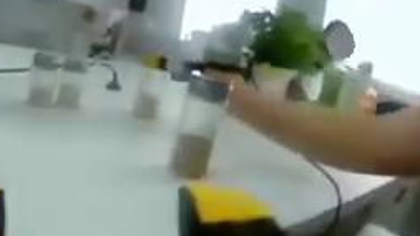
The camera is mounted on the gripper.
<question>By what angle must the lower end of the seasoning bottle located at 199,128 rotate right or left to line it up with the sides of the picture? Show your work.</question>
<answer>Ends: lower 186,178; upper 211,77
Result: Turn it 14 degrees right</answer>
